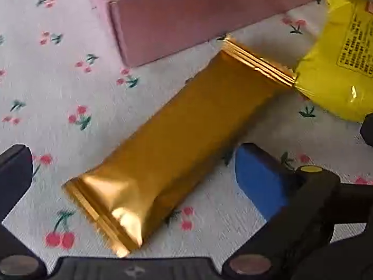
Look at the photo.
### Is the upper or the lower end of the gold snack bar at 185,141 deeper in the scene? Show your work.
Ends: upper 271,46; lower 94,231
Axis, lower to upper (right, down, forward): [0.64, -0.67, 0.38]
Result: upper

